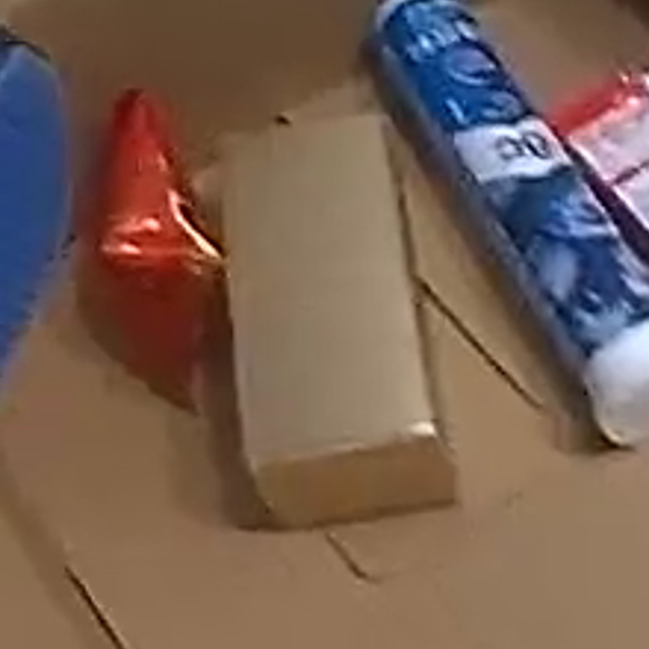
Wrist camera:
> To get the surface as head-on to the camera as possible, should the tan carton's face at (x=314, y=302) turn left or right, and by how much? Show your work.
Normal (right, down, forward): [-0.18, -0.56, -0.81]
Result: Turn it right by 13 degrees
